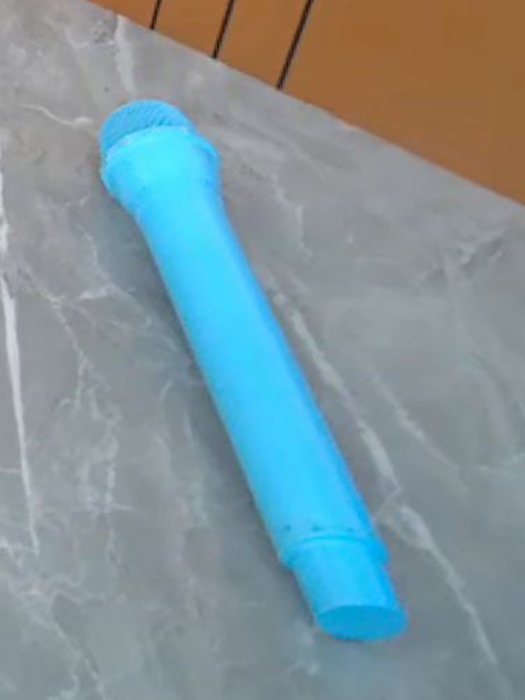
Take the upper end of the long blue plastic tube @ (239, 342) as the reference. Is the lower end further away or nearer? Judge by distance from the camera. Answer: nearer
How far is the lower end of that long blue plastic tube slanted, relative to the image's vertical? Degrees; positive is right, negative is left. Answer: 23
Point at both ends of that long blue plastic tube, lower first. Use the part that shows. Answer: (366, 640) and (137, 102)
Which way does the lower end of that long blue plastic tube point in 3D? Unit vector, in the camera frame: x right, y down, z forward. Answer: [0.24, 0.81, -0.54]
